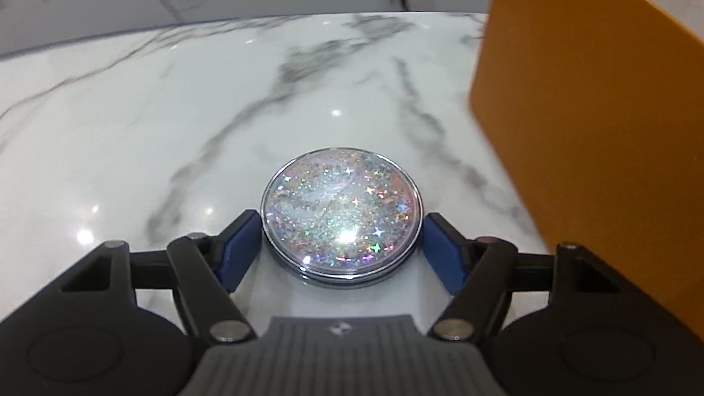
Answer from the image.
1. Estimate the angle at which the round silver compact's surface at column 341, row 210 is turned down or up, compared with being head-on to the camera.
31 degrees up
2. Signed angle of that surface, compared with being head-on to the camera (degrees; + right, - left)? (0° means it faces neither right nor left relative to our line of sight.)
0
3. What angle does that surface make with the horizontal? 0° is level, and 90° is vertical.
5 degrees
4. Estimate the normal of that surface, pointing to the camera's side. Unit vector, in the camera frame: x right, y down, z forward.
[0.02, -0.54, -0.84]
